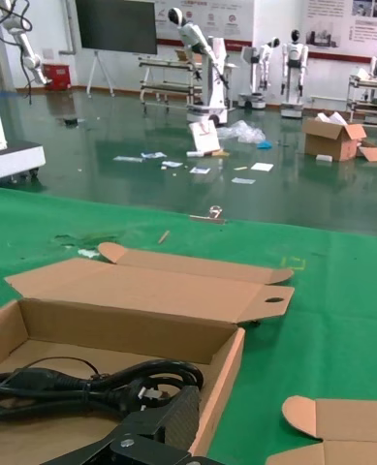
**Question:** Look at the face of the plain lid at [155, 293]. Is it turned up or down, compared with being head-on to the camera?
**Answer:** up

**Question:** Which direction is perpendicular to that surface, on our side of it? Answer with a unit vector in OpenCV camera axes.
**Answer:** [0.09, -0.99, -0.13]

